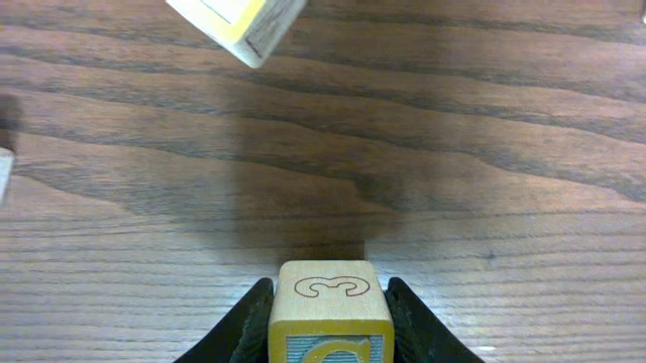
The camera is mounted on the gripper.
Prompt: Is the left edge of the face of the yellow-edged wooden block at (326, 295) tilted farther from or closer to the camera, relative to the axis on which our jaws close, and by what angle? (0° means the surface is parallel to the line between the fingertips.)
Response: 0°

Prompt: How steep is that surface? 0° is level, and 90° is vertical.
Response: 86°

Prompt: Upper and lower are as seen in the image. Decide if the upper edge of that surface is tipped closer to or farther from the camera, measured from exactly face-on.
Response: farther

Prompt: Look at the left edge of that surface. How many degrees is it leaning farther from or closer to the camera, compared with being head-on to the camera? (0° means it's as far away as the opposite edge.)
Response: 1° closer

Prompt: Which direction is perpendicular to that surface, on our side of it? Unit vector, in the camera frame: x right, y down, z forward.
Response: (0.01, -0.98, -0.21)

